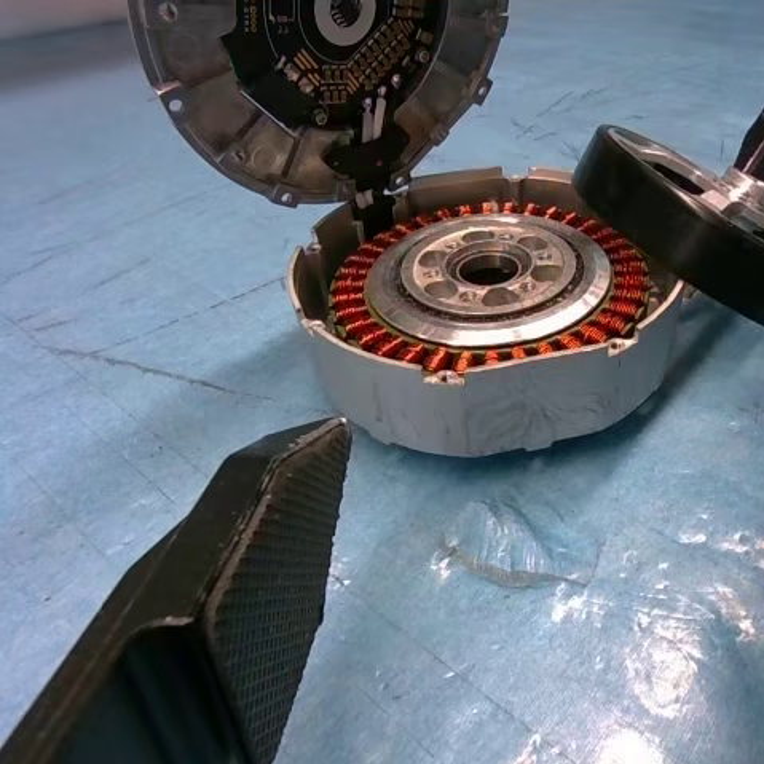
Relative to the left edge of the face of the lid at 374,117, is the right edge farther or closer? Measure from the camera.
Farther.
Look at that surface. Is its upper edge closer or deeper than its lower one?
Closer.
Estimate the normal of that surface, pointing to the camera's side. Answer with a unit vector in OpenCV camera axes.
[0.53, 0.53, -0.66]
